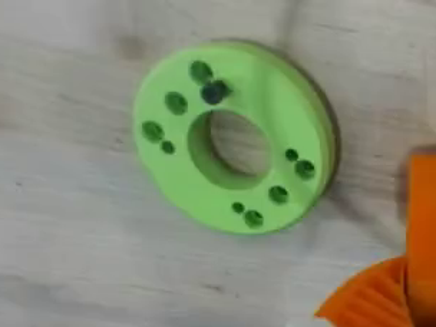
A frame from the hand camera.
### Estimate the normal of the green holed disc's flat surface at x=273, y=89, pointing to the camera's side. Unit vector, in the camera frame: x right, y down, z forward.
[-0.39, 0.37, -0.85]

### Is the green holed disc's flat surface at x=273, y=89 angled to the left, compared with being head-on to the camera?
Yes

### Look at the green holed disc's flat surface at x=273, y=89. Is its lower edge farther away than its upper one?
Yes

